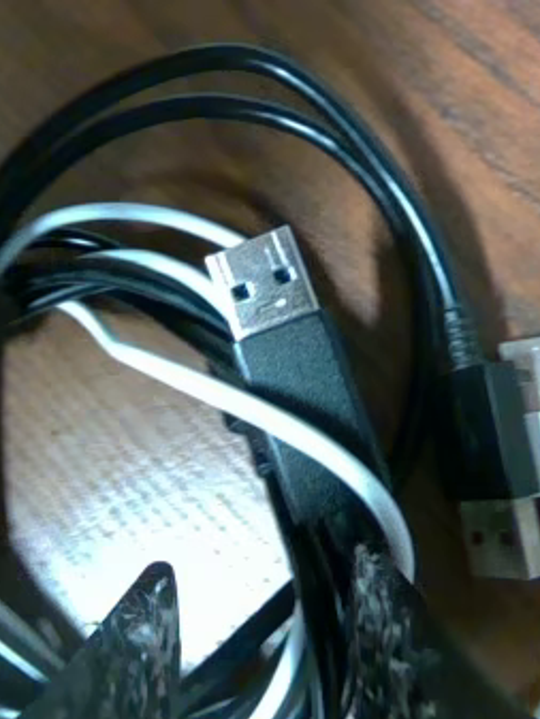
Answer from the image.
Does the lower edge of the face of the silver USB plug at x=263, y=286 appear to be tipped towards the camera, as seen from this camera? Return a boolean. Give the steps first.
Normal (right, down, forward): [-0.18, -0.11, -0.98]
Result: true
